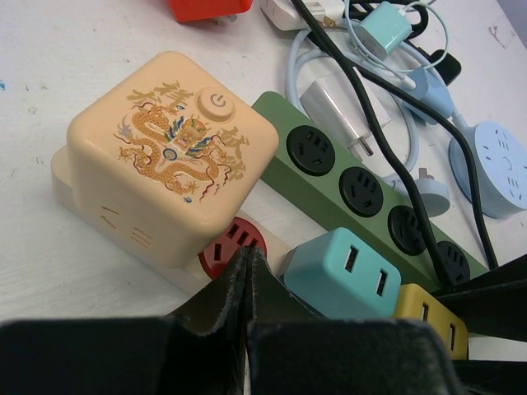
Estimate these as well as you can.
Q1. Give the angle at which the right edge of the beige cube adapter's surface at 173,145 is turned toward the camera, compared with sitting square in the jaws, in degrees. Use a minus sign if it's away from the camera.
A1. -23

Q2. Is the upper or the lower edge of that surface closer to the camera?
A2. lower

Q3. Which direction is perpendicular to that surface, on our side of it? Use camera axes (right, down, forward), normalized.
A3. x=0.40, y=-0.31, z=-0.86

